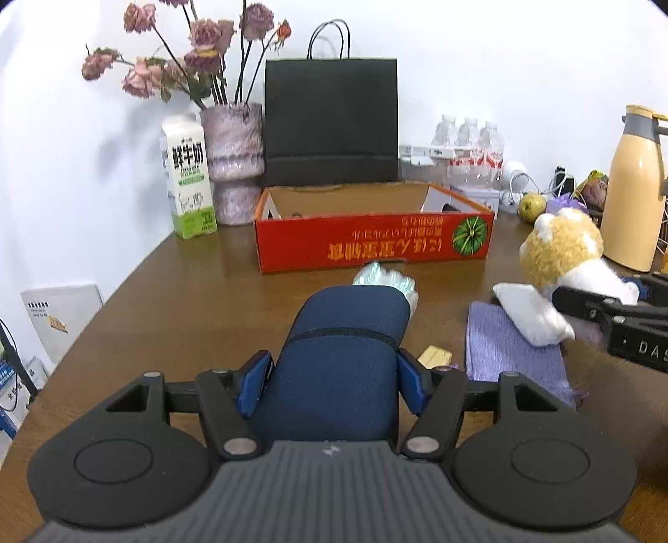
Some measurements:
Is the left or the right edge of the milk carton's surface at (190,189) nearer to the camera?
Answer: The left edge
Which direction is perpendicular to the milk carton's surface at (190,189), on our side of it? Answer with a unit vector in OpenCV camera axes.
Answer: x=0.66, y=0.30, z=-0.69
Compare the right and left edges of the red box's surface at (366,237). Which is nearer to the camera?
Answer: The left edge
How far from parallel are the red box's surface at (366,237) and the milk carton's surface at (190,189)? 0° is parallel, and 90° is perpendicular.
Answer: 34°
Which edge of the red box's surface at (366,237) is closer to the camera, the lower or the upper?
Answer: The upper edge
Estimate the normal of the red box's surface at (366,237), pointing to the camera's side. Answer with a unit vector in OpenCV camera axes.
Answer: x=0.14, y=0.47, z=-0.87
